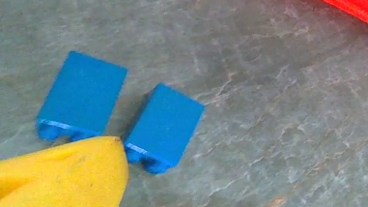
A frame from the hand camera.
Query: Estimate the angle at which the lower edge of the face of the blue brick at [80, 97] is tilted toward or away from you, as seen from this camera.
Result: 12 deg toward me
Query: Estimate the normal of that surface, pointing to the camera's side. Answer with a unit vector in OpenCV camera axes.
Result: x=0.29, y=-0.18, z=-0.94
